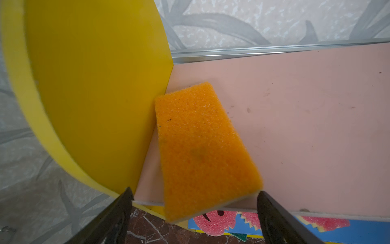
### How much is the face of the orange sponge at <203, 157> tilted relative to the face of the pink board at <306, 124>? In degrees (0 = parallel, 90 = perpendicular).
4 degrees

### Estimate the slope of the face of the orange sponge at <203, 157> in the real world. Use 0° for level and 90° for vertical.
4 degrees

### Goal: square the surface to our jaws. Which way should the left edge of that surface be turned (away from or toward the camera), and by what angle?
Turn it 7 degrees toward the camera

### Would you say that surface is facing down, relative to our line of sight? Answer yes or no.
No

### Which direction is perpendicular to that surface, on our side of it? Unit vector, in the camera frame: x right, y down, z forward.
(-0.11, -0.58, -0.81)

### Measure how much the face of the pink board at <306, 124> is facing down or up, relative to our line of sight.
42 degrees up

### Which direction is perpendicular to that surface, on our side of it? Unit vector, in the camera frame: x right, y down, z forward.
(-0.14, -0.63, -0.77)

